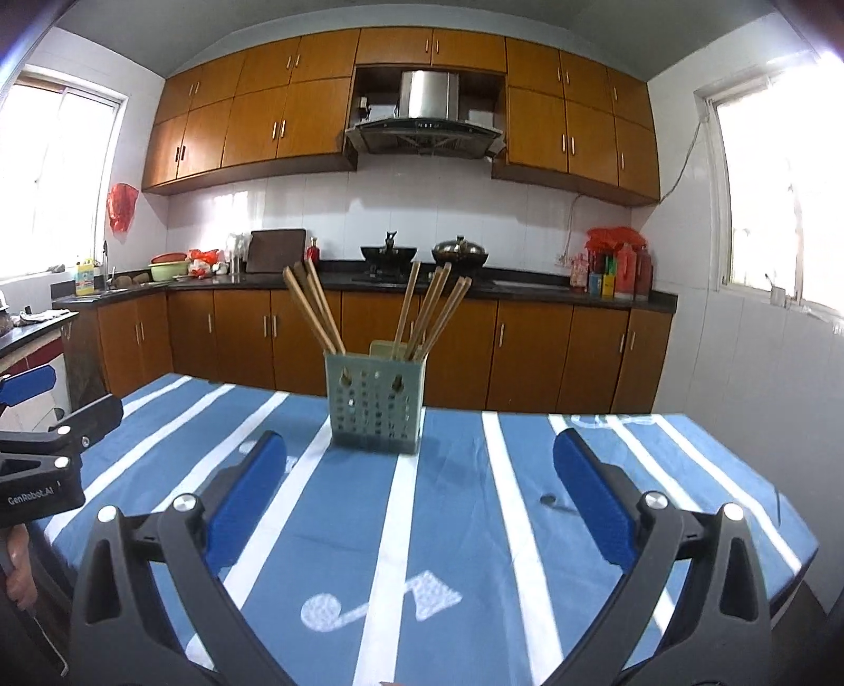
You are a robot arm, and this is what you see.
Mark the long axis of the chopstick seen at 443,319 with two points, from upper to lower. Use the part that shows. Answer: 468,277 and 418,362
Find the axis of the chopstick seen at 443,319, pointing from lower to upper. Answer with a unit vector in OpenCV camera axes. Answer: (0.42, -0.74, -0.53)
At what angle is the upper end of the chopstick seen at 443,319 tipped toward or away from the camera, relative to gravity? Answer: 19 deg toward
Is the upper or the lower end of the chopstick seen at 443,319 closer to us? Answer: upper
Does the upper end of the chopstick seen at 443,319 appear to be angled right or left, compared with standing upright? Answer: right
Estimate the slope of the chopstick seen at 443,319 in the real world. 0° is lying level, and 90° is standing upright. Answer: 61 deg
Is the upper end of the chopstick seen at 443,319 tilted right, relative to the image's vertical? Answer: yes
